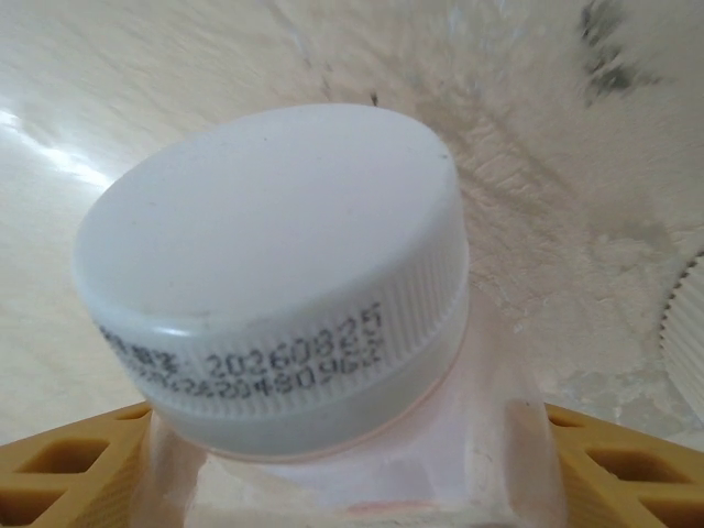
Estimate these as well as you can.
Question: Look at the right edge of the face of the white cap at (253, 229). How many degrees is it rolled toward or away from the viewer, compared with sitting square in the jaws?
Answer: 7° toward the viewer

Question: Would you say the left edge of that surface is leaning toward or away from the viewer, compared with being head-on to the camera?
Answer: Away from the viewer

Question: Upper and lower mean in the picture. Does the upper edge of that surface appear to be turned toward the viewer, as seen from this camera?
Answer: No

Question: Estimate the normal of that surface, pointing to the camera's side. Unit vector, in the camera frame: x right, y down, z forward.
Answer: (-0.13, -0.69, -0.71)

